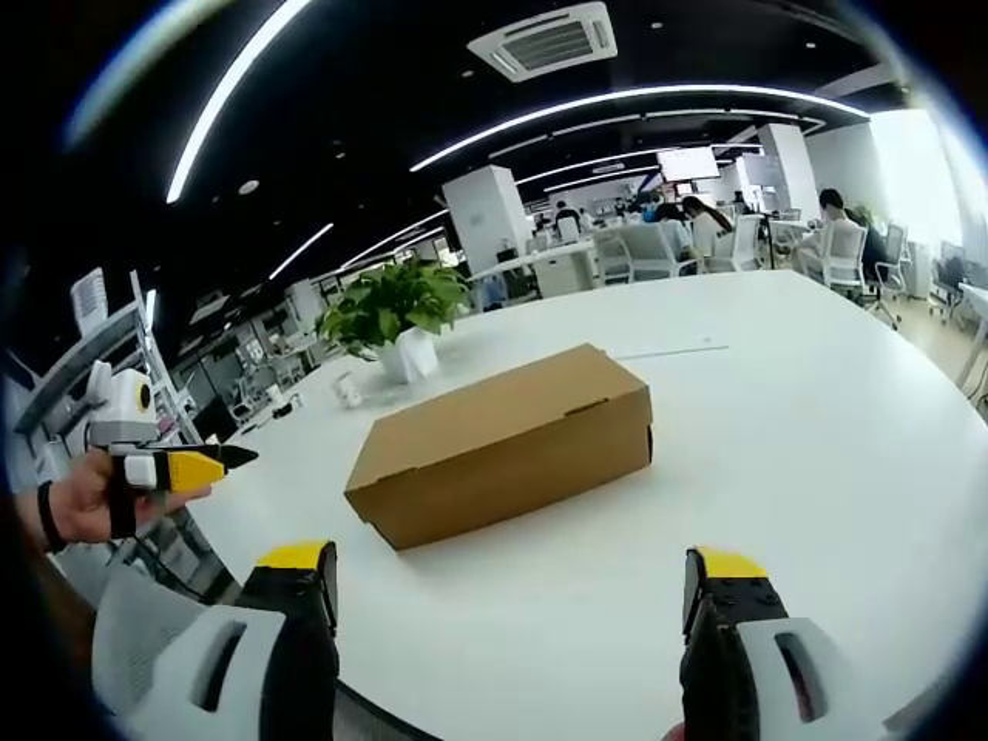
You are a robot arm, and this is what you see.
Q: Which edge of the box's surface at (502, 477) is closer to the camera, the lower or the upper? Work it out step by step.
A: Normal (right, down, forward): x=0.11, y=0.33, z=-0.94
Result: upper
